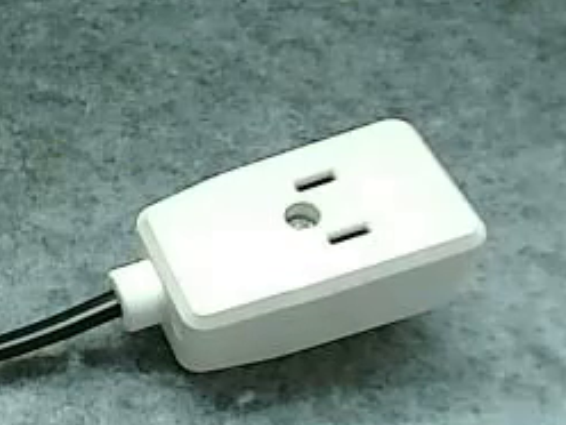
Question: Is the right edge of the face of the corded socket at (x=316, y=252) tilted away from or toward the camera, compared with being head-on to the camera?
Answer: away from the camera

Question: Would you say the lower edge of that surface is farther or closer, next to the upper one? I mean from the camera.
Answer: closer

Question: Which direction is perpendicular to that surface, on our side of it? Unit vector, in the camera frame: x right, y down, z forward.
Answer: [0.10, -0.60, -0.79]

